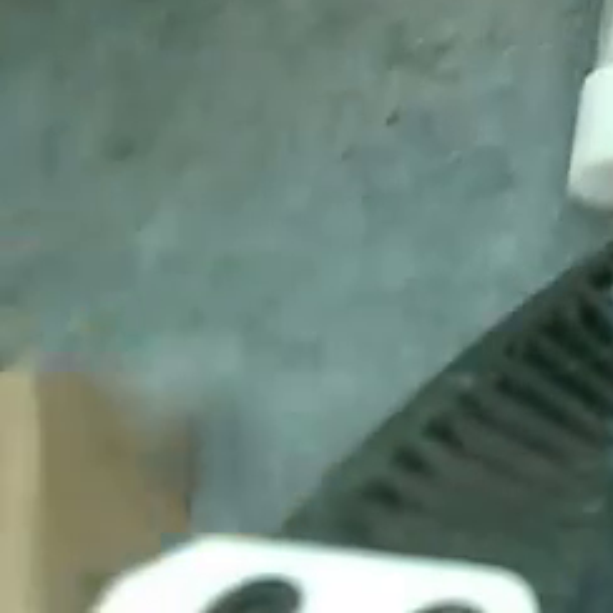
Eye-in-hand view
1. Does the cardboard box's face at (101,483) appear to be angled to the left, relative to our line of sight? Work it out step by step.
Normal (right, down, forward): x=0.93, y=-0.27, z=-0.26
Result: No.
